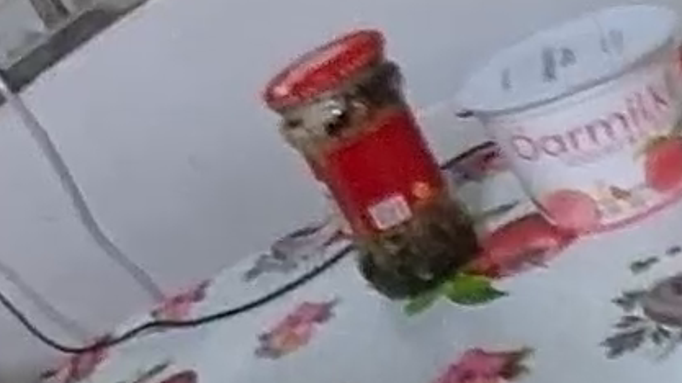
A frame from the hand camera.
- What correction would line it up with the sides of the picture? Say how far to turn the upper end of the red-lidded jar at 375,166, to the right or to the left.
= Turn it 25° right.
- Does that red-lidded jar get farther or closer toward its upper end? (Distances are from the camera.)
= Closer.
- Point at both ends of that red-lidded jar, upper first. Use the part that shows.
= 319,46 and 433,286
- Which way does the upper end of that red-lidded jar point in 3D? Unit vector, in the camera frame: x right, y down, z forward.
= [-0.44, -0.84, -0.32]
